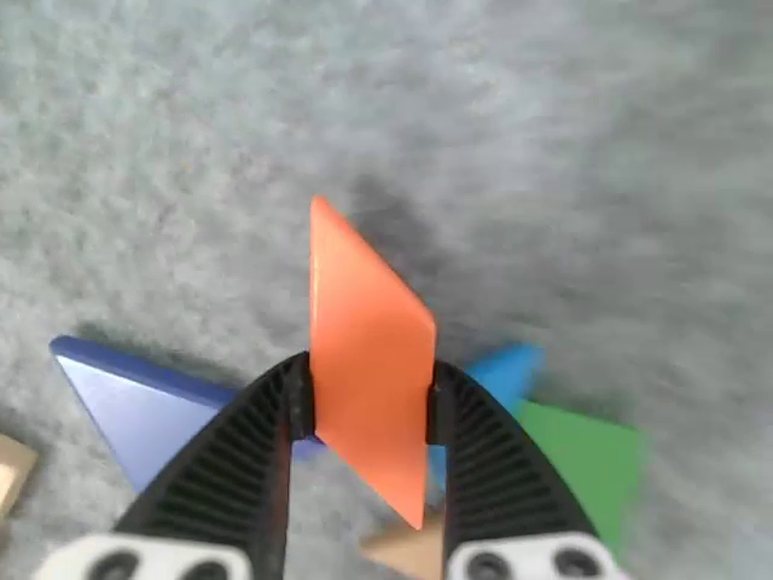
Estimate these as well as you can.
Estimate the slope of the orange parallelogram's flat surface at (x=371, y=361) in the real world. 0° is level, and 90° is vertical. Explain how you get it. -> Normal (right, down, forward): [-0.07, 0.30, -0.95]
Up: [0.05, 0.28, -0.96]
Result: 6°
